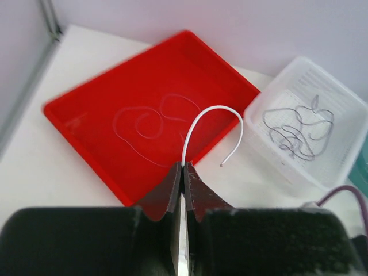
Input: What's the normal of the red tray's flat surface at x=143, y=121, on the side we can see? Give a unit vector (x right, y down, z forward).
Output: (0.23, -0.43, -0.87)
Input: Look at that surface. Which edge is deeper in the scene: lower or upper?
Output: Upper
